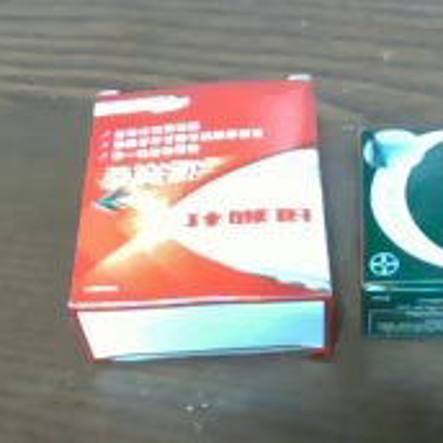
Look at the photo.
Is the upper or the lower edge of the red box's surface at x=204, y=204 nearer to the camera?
The lower edge
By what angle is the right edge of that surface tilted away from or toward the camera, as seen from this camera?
9 degrees toward the camera
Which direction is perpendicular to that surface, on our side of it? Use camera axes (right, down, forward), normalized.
[-0.10, -0.65, -0.75]
